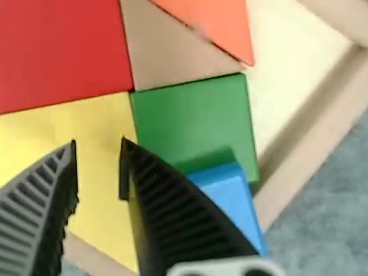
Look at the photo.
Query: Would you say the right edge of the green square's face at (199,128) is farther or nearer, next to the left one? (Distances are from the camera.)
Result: farther
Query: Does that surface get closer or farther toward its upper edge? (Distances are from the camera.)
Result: closer
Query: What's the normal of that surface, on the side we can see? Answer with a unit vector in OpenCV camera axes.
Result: x=0.13, y=0.26, z=-0.96
